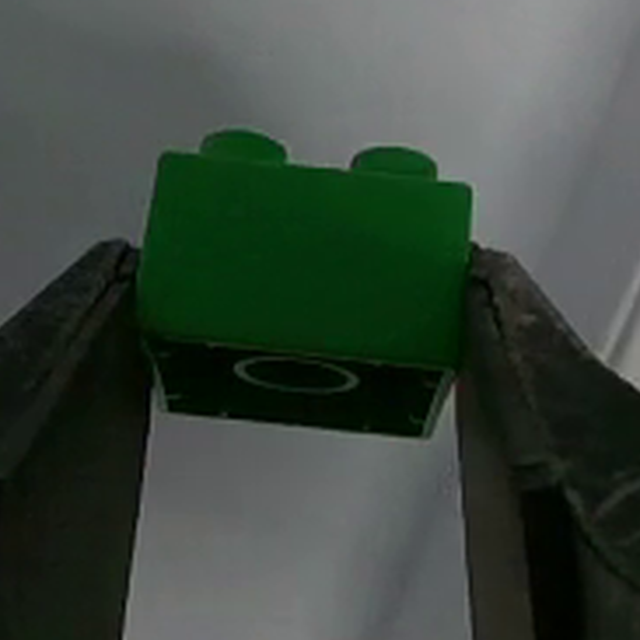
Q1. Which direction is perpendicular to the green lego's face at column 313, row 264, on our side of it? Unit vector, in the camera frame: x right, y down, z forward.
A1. x=0.02, y=-0.22, z=-0.98

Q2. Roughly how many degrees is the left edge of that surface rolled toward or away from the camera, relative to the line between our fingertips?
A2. 3 deg toward

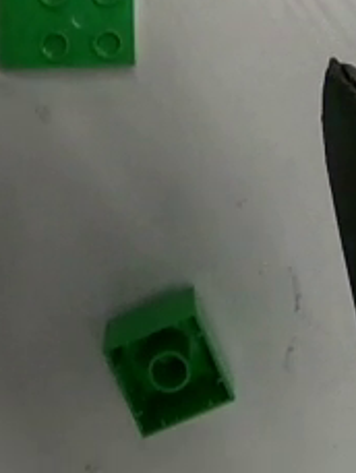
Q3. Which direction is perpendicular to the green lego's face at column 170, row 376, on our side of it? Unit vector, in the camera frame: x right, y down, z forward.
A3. x=0.01, y=0.30, z=-0.95

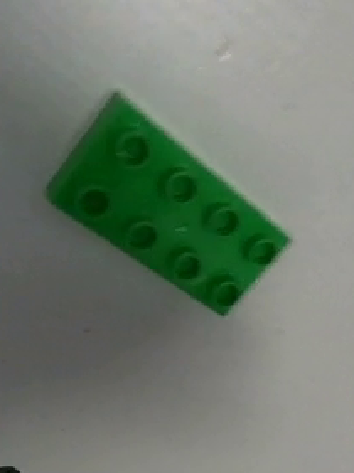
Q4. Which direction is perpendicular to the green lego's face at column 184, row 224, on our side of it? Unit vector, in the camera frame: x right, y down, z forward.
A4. x=0.26, y=0.42, z=-0.87

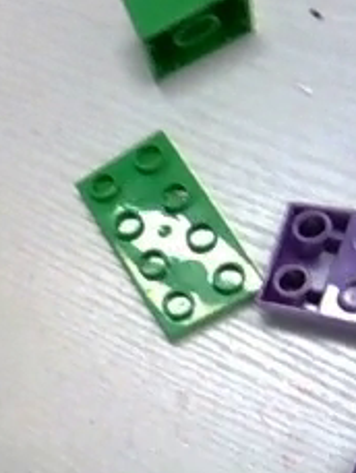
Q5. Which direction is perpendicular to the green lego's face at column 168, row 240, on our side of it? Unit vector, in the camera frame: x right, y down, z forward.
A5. x=-0.13, y=-0.25, z=-0.96

